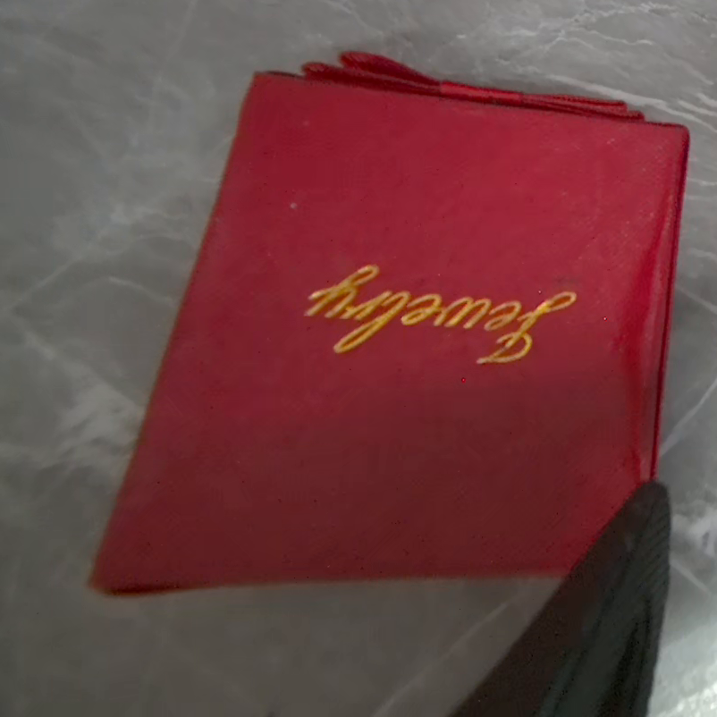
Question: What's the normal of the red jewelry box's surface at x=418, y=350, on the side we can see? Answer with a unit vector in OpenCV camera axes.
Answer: [-0.37, -0.03, -0.93]

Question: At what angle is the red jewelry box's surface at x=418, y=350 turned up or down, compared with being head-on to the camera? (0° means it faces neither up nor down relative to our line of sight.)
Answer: up by 2 degrees

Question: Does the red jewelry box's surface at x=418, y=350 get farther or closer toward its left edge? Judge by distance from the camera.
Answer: farther

